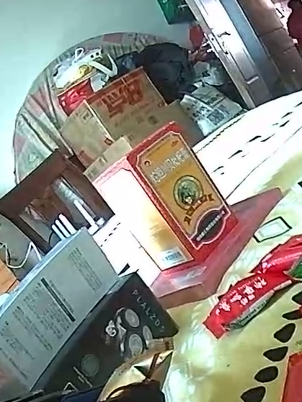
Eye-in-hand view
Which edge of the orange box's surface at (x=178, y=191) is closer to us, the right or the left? The left edge
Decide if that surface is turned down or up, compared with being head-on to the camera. Up
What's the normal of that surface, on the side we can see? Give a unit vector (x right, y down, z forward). (0.50, -0.26, -0.82)
